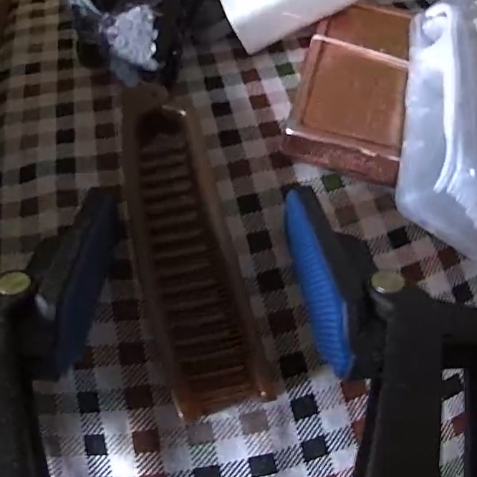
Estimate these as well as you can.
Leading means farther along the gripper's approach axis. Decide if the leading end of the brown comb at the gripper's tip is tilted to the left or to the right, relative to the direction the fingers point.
To the left
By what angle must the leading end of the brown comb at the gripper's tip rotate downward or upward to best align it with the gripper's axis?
Turn it 33° downward
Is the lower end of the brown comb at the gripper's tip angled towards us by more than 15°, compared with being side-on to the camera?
Yes
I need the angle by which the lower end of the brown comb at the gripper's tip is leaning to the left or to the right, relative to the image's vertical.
12° to the right
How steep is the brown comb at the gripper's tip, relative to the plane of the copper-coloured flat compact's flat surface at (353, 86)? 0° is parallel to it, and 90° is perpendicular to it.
0°
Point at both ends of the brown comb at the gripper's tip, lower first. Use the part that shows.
(221, 414) and (149, 83)
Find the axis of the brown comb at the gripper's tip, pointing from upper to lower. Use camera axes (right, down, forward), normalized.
[0.26, 0.91, -0.33]
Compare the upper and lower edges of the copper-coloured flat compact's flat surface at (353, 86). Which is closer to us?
The lower edge
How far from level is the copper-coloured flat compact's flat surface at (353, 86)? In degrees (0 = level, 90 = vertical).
1°
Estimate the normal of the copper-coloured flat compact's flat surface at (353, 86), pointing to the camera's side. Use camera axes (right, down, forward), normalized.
[0.03, -0.36, -0.93]
